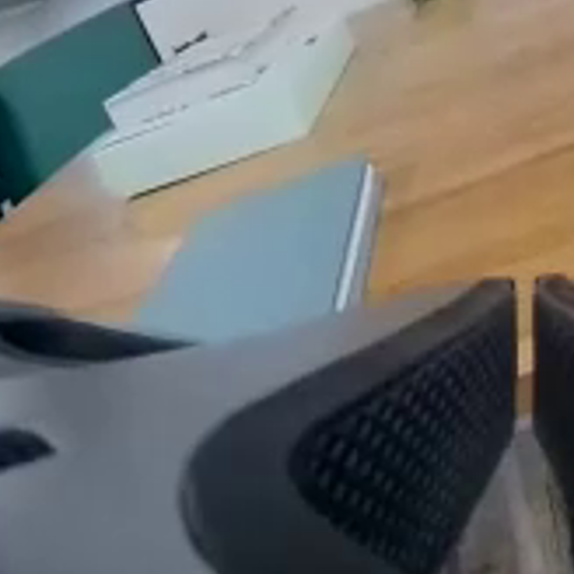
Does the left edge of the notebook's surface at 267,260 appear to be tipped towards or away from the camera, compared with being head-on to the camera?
Away from the camera
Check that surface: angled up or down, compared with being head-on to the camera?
Up
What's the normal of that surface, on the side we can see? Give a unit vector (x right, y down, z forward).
(-0.50, -0.70, -0.51)
